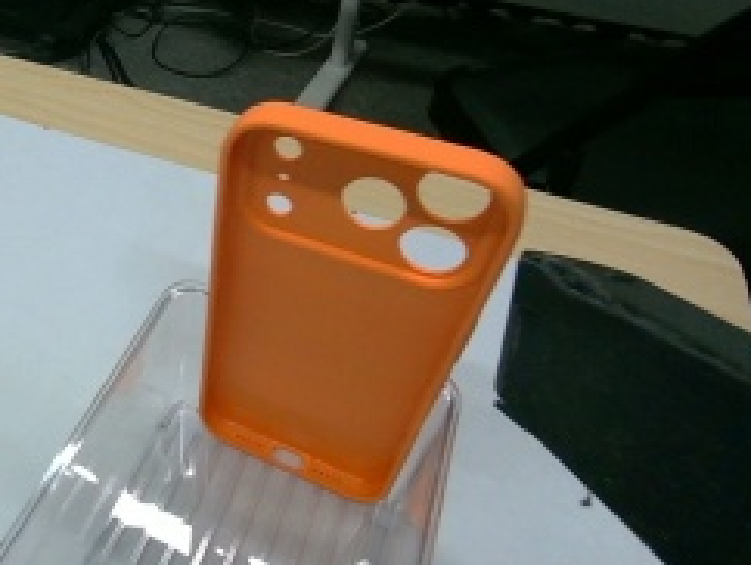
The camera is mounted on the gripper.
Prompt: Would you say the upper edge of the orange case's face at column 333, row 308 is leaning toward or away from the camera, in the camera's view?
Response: toward

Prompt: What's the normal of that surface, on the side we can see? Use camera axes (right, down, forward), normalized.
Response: x=-0.22, y=0.64, z=-0.74

